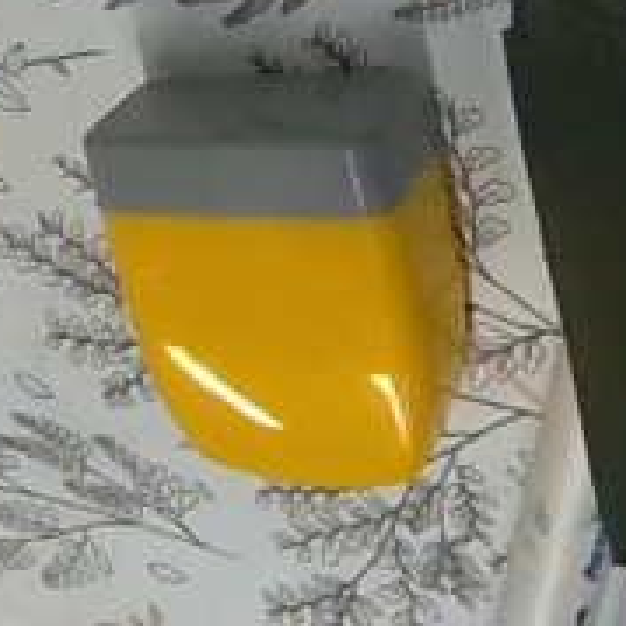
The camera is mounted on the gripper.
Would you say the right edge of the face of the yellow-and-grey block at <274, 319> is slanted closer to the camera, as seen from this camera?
yes
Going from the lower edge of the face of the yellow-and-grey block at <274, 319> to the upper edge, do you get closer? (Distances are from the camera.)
yes
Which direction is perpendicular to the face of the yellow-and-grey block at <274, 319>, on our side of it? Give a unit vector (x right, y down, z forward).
(-0.37, 0.54, -0.75)
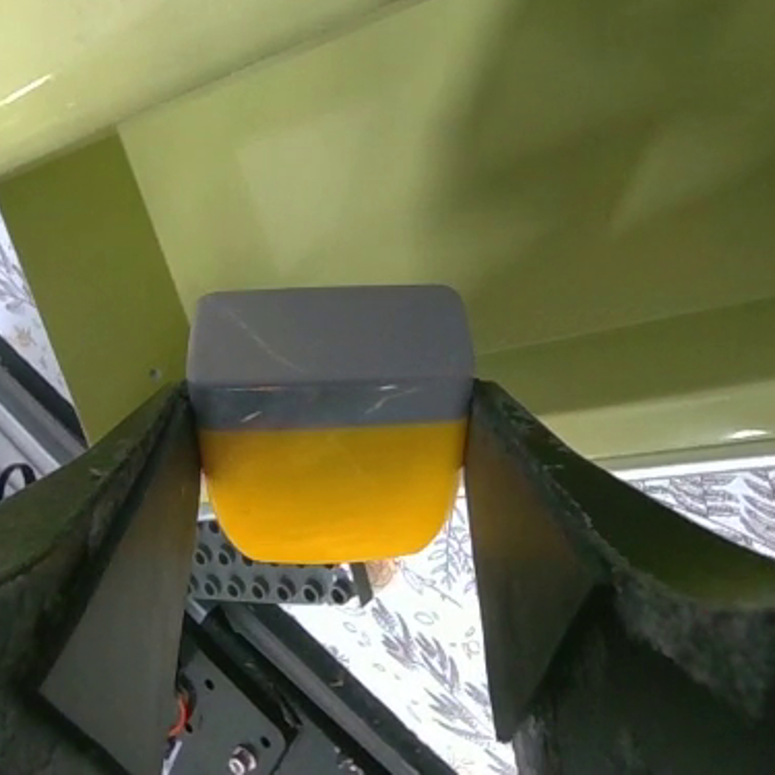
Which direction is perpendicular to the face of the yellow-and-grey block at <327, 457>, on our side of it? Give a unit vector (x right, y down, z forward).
(0.08, 0.68, -0.73)
